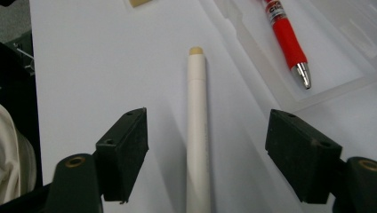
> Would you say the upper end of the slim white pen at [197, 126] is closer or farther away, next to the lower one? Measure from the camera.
farther away
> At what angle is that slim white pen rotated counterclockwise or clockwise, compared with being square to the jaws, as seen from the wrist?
1° CW
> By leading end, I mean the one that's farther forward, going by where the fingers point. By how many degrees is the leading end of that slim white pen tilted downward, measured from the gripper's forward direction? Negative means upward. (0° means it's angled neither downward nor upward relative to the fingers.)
-50
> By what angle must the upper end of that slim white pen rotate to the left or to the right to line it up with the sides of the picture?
0°
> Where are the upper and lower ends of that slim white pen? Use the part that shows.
[196, 47] and [197, 212]
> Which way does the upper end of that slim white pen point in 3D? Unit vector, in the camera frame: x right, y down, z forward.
(0.01, -0.92, 0.38)
